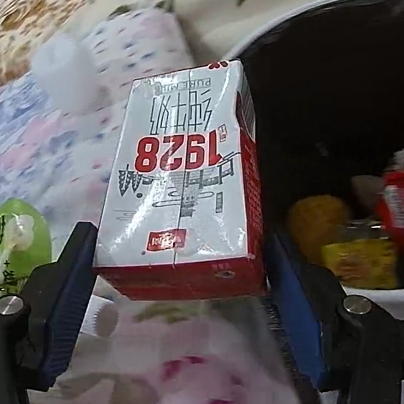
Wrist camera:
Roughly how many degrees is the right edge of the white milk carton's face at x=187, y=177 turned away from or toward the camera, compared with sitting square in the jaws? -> Toward the camera by 16°
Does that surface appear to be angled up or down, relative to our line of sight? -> Up
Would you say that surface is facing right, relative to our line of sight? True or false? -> False
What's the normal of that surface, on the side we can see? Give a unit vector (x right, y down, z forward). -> [-0.22, -0.49, -0.84]
